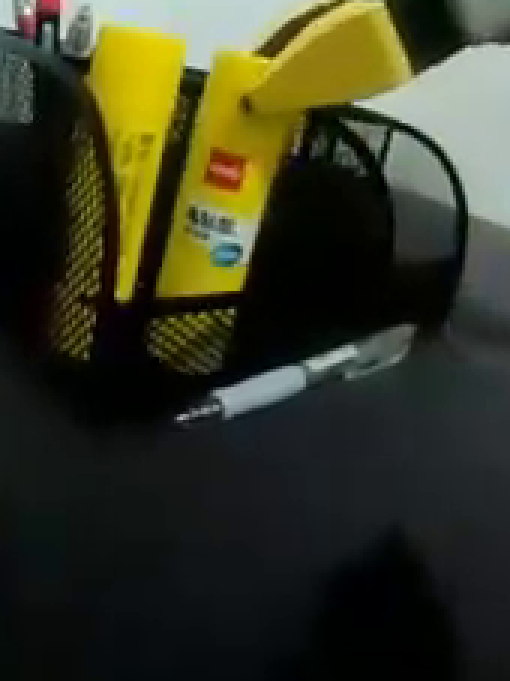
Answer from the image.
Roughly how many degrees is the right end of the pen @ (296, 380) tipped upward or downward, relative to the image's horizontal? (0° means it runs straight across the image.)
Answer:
up by 19 degrees
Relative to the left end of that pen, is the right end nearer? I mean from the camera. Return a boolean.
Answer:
false
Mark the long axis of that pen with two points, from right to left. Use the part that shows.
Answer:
(415, 336) and (174, 418)
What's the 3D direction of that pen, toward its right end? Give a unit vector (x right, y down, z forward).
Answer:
[0.69, -0.17, 0.70]
